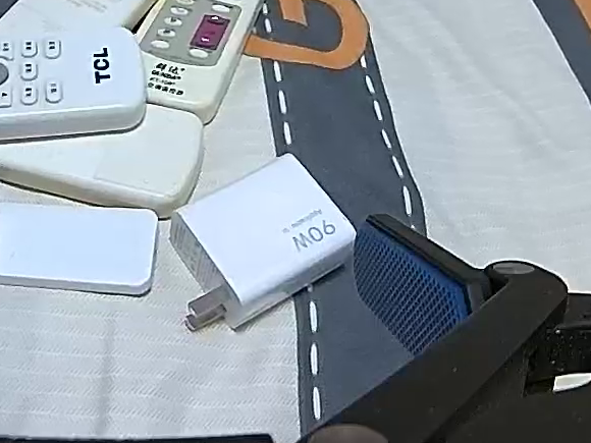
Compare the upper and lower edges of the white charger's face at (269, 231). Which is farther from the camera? upper
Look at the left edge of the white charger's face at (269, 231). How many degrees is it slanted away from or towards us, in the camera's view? 12° towards
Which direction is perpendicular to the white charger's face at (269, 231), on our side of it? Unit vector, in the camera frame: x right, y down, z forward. x=0.20, y=-0.54, z=-0.82
